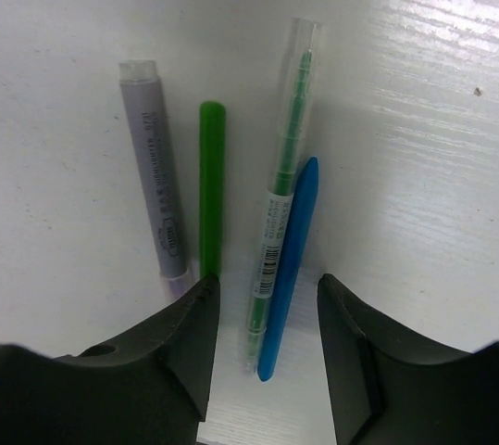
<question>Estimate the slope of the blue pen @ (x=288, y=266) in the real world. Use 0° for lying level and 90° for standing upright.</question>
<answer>1 degree</answer>
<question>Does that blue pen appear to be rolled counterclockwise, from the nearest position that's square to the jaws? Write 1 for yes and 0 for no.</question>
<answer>0</answer>
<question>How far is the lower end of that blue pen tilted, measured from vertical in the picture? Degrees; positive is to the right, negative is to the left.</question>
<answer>-12</answer>
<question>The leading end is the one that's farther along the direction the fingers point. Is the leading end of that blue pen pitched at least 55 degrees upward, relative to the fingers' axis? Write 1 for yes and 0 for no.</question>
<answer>1</answer>
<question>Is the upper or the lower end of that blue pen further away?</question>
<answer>lower</answer>
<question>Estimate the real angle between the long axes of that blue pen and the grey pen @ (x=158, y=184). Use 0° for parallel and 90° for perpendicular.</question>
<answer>11 degrees</answer>
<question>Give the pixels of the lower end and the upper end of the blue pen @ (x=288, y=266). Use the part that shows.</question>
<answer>(x=263, y=381) and (x=312, y=157)</answer>
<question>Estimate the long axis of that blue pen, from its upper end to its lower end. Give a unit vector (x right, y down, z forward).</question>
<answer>(-0.12, 0.85, 0.52)</answer>
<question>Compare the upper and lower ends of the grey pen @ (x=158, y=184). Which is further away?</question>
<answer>lower</answer>
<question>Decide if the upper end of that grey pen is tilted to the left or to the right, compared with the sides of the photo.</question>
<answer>left</answer>
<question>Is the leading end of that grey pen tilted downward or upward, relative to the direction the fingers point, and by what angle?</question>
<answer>up by 71 degrees</answer>
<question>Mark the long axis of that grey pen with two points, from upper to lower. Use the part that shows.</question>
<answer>(x=133, y=60) and (x=182, y=296)</answer>
